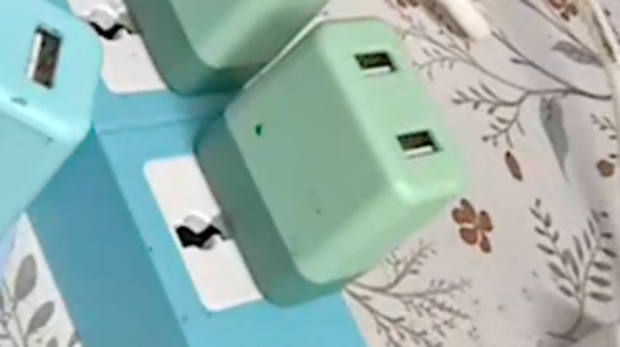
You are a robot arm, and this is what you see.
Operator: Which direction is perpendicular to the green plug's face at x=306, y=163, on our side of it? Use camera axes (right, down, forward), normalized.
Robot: x=-0.63, y=0.13, z=-0.76
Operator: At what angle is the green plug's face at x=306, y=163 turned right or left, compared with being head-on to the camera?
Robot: 40° left
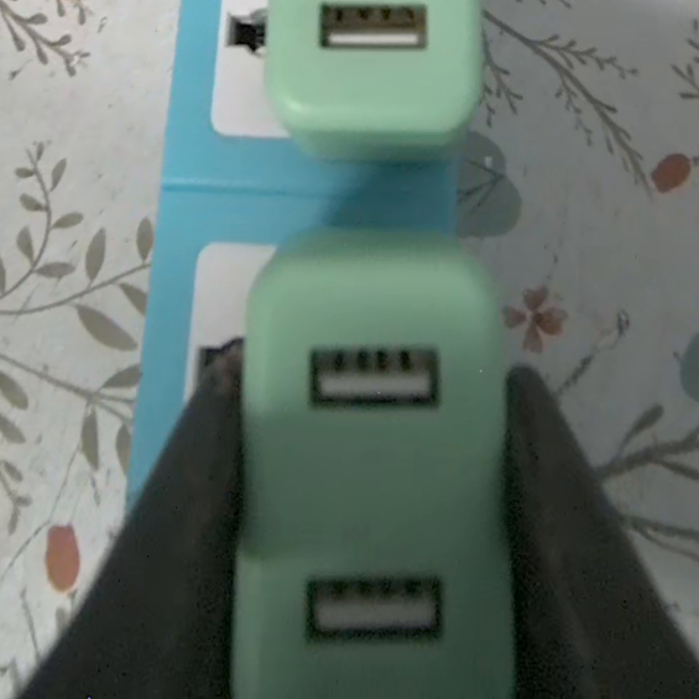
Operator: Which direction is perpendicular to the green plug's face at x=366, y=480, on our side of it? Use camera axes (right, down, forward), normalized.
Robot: x=0.02, y=0.19, z=-0.98
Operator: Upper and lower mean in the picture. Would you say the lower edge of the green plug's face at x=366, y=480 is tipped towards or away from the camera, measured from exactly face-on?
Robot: away
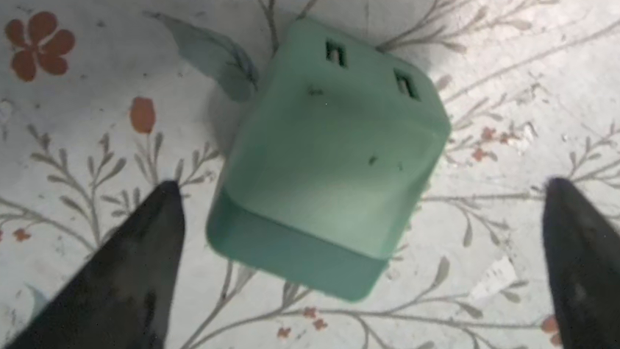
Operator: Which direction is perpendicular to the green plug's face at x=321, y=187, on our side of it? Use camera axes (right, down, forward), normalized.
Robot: x=0.00, y=0.58, z=-0.81
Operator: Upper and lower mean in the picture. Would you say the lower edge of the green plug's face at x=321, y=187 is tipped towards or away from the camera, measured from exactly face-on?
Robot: away
